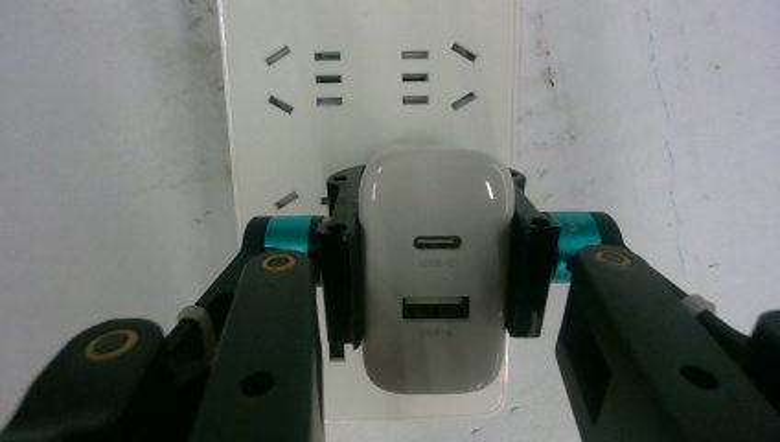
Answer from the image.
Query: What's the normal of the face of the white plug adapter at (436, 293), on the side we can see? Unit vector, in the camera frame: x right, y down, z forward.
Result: x=0.00, y=0.21, z=-0.98
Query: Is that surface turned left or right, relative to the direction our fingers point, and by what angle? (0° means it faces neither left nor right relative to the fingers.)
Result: Left by 1 degree
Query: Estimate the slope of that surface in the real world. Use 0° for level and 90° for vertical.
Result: 2 degrees
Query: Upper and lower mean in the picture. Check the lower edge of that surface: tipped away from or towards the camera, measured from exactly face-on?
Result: Away
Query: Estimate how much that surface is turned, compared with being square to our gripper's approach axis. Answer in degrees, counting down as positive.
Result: -6
